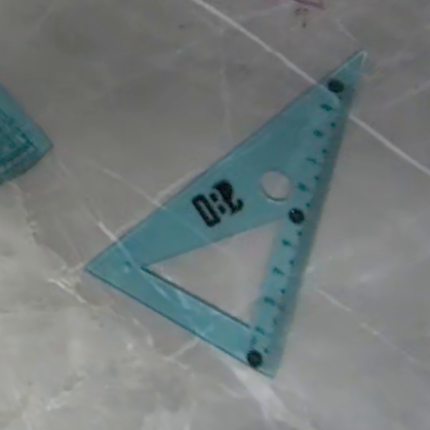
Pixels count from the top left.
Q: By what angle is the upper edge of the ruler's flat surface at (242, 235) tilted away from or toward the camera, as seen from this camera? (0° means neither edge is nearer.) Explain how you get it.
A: Normal (right, down, forward): x=-0.01, y=-0.15, z=-0.99
Result: 8 degrees away.
